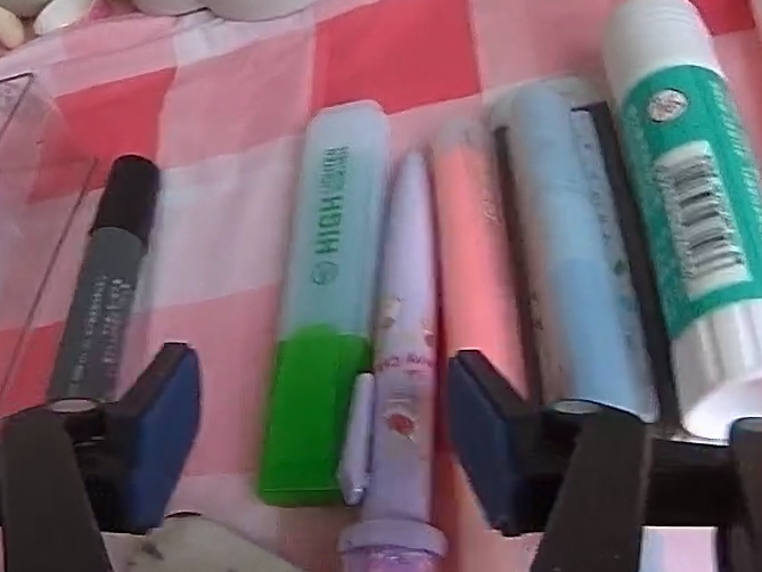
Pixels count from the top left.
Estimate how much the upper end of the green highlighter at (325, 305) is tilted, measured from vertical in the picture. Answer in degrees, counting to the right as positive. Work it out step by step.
Ends: upper (355, 100); lower (294, 508)
Result: 8
